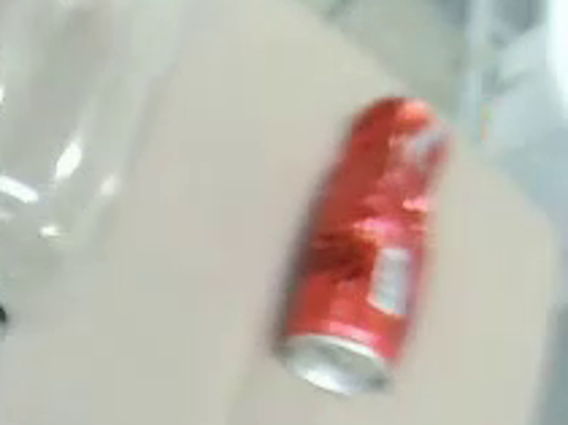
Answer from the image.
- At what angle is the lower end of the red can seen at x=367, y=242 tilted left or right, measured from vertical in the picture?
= left by 15°
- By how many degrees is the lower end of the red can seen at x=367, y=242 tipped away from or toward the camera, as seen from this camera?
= toward by 29°
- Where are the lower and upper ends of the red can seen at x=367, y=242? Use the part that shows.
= x=324, y=388 and x=401, y=93
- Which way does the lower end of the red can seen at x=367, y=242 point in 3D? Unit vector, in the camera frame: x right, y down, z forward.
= x=-0.28, y=0.84, z=-0.47
